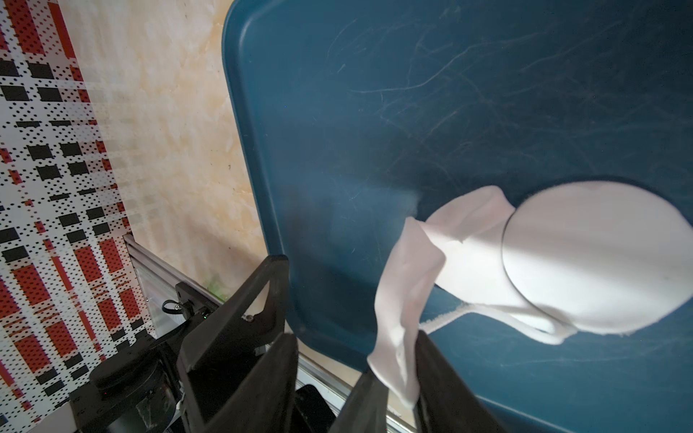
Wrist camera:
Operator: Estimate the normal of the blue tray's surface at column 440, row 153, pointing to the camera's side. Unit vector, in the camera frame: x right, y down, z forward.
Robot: (-0.53, 0.32, -0.78)
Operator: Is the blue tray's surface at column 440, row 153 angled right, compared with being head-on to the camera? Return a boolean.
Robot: false
